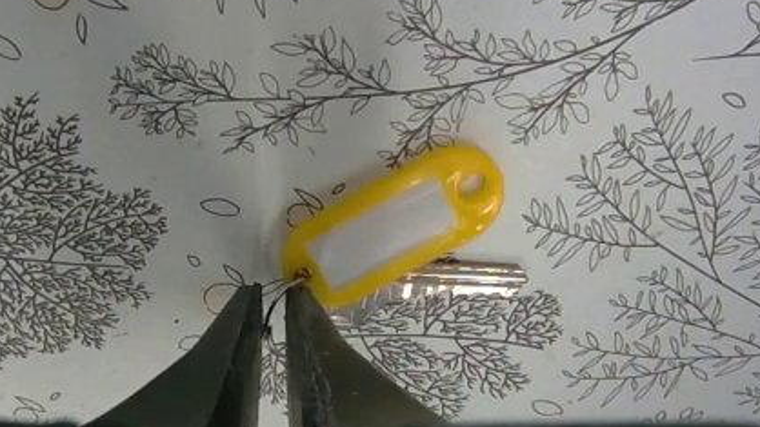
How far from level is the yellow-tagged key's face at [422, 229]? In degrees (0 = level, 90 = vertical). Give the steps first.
Normal (right, down, forward): [0.19, 0.37, -0.91]
Up: [0.20, 0.46, -0.86]
Result: 6 degrees
